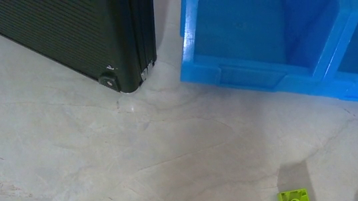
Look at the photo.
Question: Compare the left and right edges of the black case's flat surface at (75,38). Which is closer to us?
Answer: the right edge

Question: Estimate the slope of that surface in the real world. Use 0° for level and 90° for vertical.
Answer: 90 degrees

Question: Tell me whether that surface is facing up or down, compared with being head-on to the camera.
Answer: down

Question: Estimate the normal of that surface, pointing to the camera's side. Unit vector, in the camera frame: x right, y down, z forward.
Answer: [-0.44, 0.77, -0.46]

